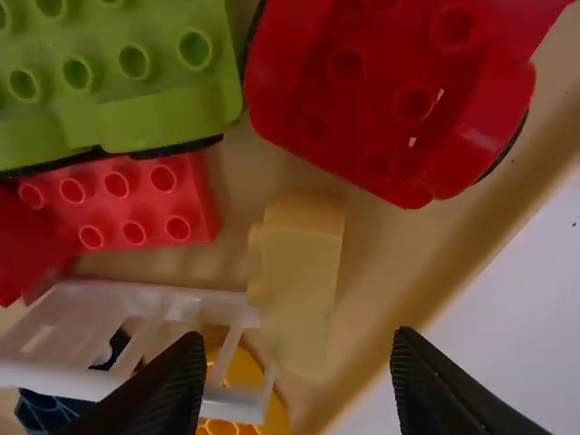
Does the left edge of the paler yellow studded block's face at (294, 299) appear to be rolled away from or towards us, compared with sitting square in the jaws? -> Away
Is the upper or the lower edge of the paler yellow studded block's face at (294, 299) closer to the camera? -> Upper
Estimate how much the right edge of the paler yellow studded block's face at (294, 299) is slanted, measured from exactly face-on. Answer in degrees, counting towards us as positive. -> 16
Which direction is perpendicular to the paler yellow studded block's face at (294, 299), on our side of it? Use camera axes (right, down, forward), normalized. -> [-0.24, 0.37, -0.90]
